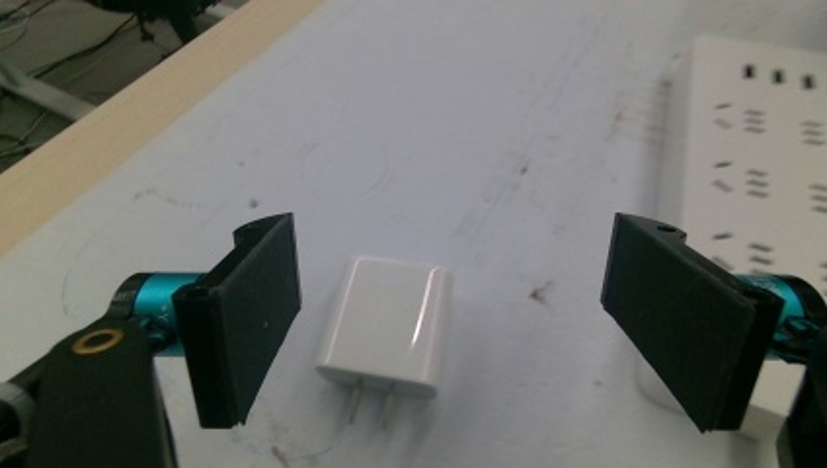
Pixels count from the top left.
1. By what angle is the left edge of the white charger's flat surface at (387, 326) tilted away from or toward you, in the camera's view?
6° away from me
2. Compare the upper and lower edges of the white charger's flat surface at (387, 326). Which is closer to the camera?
the lower edge
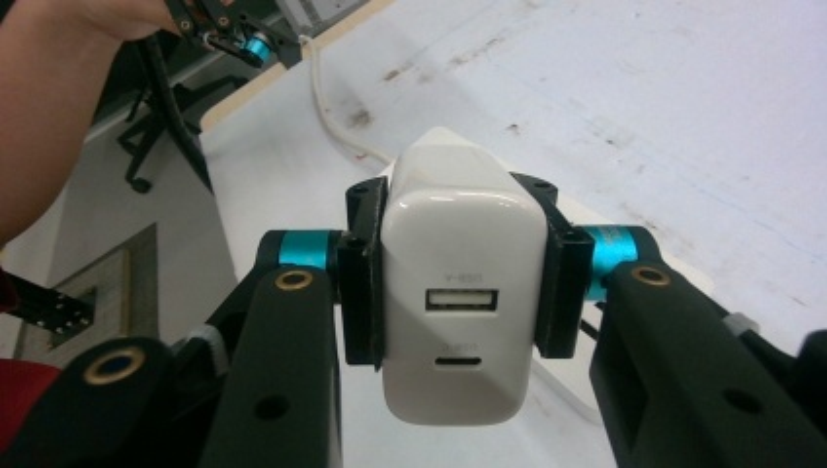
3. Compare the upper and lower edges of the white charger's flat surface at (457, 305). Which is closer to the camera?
the upper edge
